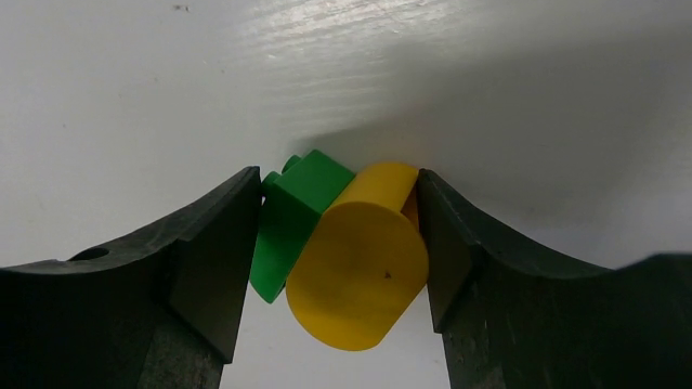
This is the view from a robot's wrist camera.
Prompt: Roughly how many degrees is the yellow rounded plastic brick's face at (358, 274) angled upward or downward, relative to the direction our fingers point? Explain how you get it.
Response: Normal (right, down, forward): x=-0.30, y=0.41, z=-0.86
Fingers: x=0.02, y=-0.86, z=0.51
Result: 34° up

